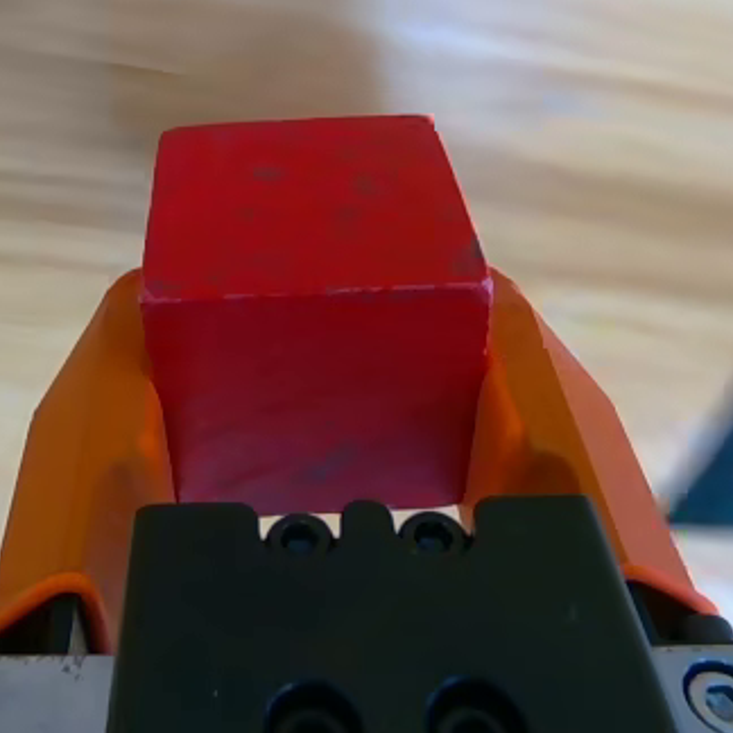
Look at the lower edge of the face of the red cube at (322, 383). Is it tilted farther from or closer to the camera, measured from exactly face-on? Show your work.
Normal (right, down, forward): (0.11, 0.66, -0.74)
Result: farther

